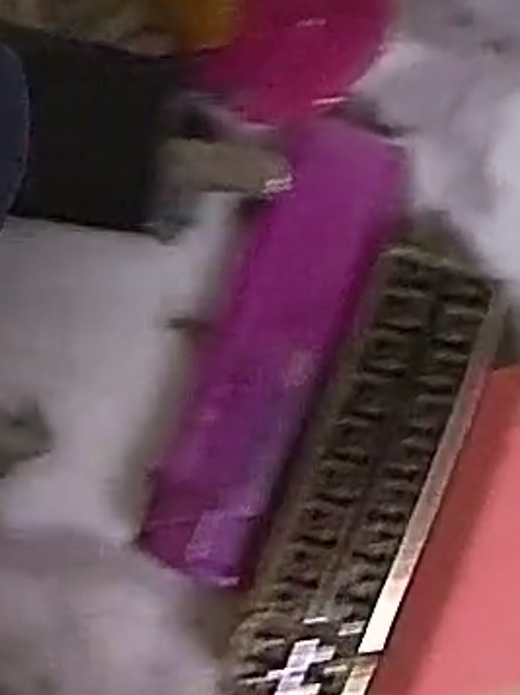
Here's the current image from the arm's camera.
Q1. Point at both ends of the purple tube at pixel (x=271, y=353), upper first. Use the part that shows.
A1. (x=363, y=128) and (x=177, y=573)

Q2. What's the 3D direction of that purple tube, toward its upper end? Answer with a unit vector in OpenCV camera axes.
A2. [0.38, -0.92, -0.05]

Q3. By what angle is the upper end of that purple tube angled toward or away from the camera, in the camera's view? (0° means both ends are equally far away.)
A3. toward the camera by 3°

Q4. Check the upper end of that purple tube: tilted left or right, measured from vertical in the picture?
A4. right

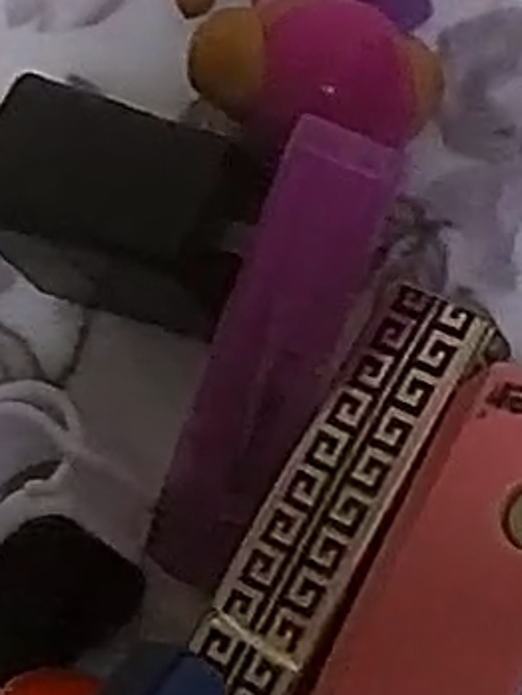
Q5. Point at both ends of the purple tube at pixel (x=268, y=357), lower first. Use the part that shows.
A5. (x=186, y=583) and (x=360, y=135)

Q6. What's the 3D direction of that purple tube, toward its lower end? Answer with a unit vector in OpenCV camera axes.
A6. [-0.36, 0.91, 0.21]

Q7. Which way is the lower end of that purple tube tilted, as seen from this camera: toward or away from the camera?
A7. away from the camera

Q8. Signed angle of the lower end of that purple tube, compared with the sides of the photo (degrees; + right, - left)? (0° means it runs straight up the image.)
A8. -21

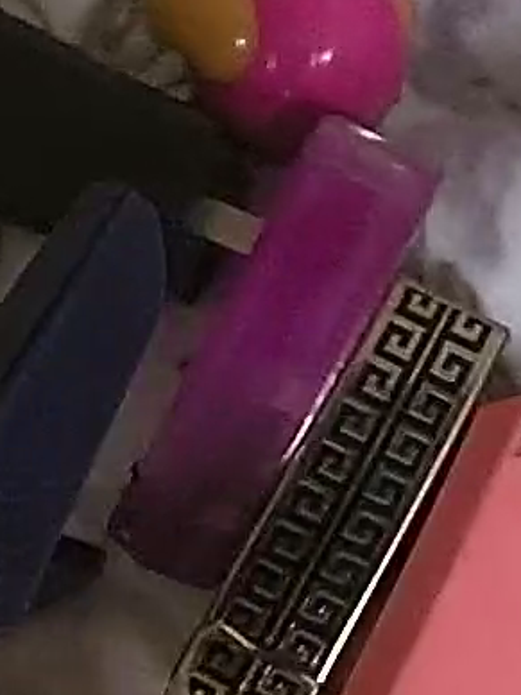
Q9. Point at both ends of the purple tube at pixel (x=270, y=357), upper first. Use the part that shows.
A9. (x=386, y=140) and (x=156, y=571)

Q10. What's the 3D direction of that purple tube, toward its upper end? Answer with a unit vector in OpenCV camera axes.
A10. [0.43, -0.82, -0.38]

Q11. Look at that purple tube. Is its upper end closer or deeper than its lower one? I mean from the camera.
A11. closer

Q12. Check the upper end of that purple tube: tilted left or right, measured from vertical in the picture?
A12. right

